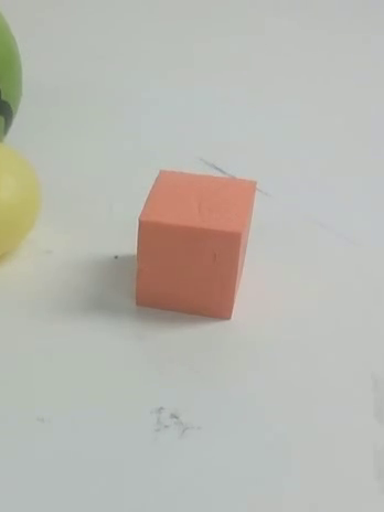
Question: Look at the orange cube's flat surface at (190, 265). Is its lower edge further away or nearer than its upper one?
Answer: Further away

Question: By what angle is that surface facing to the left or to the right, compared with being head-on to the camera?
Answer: To the left by 11 degrees

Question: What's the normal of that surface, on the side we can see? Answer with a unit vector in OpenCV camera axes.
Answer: x=-0.15, y=0.57, z=-0.81

